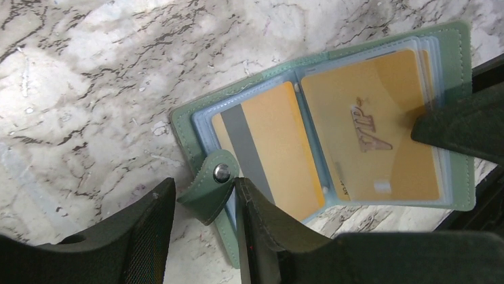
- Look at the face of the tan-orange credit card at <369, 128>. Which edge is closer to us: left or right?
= The right edge
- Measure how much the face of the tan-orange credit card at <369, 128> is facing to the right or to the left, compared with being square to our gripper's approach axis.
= 40° to the left
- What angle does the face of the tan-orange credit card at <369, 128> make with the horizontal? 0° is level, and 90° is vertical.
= 65°
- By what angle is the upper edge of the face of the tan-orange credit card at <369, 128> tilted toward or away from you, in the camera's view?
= 23° toward me
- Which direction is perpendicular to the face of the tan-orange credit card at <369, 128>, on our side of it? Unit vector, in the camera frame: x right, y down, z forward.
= [-0.53, 0.41, -0.74]
